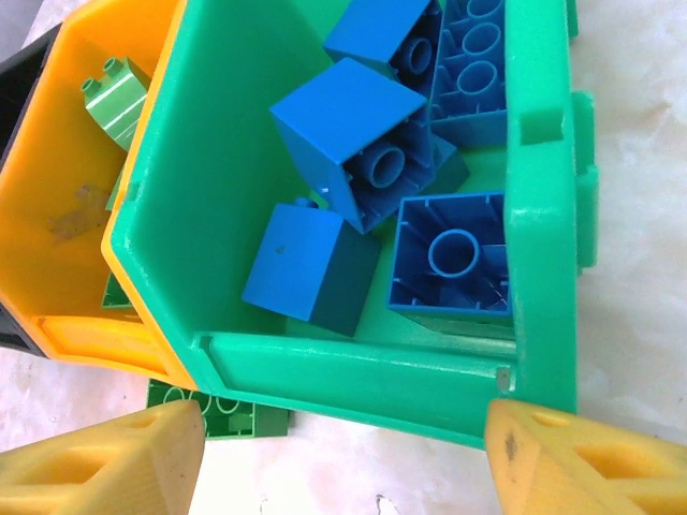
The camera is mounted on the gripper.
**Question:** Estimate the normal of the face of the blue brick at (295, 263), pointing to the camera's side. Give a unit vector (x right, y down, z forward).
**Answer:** (-0.49, -0.32, -0.81)

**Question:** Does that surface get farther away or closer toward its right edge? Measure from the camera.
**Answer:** closer

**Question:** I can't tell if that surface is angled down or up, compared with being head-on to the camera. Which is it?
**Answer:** up

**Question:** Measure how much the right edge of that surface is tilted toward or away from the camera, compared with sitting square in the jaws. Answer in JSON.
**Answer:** {"direction": "toward", "degrees": 29}

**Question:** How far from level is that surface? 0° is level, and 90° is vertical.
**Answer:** 2°

